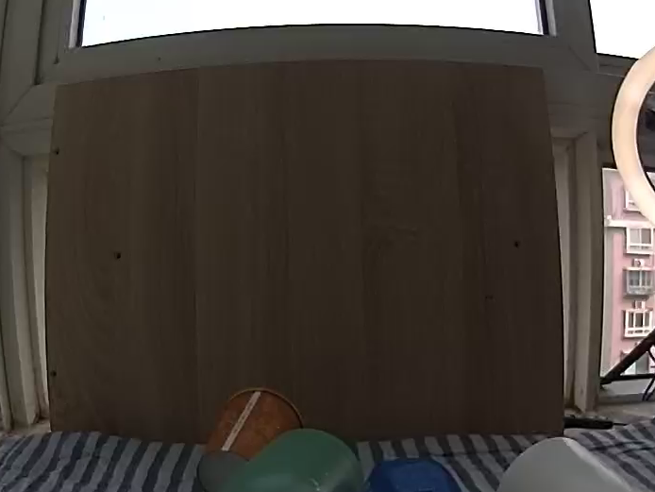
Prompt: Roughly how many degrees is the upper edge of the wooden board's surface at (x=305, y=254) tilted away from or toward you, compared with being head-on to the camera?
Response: Away from me by 5 deg

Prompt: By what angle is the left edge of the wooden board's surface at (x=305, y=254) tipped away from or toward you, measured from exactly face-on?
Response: Away from me by 4 deg

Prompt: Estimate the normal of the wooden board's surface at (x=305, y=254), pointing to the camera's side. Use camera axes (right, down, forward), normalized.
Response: (-0.04, -0.10, -0.99)

